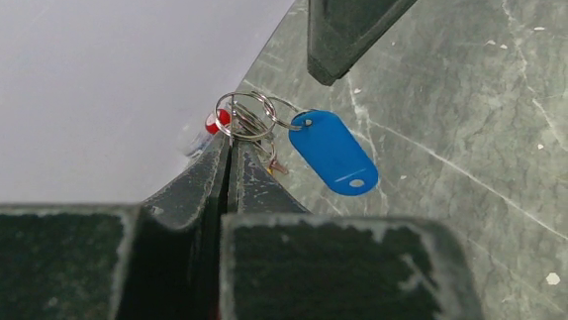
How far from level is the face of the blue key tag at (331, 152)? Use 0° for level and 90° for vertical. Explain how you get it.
Normal (right, down, forward): [0.07, 0.49, -0.87]
Up: [-0.58, -0.52, -0.63]
Result: 76 degrees

